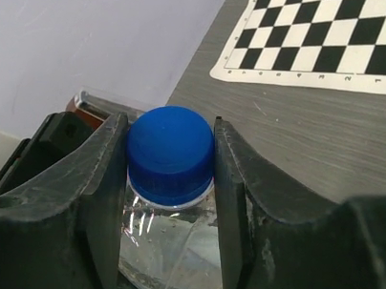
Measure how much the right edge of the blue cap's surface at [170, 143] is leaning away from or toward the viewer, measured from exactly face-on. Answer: 6° toward the viewer
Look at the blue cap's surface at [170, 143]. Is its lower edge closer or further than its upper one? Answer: closer
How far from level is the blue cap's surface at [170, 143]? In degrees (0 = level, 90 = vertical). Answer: 45°
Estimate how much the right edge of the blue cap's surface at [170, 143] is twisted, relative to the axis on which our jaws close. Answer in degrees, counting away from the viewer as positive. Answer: -4
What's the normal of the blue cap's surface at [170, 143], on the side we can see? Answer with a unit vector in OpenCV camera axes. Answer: (-0.04, -0.54, -0.84)
